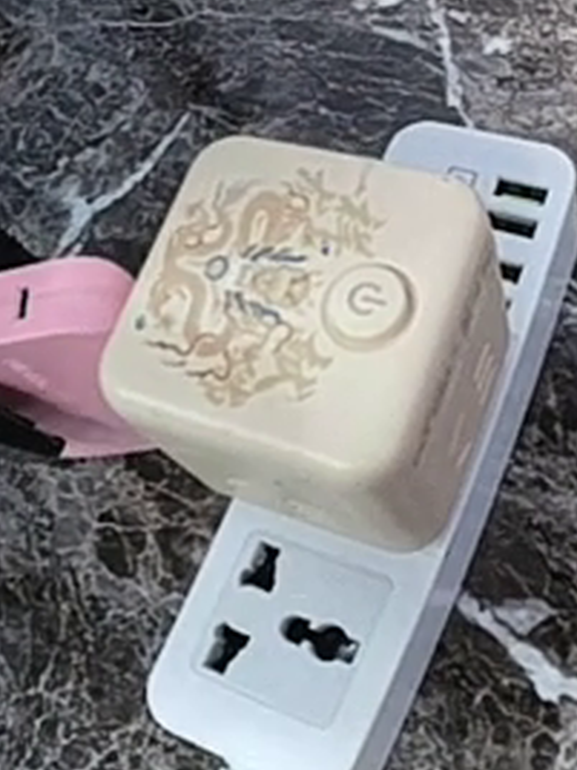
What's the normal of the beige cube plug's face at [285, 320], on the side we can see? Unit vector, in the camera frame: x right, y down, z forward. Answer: [-0.28, -0.34, -0.90]
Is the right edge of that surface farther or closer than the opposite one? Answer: closer
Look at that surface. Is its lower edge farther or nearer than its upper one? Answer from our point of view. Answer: nearer
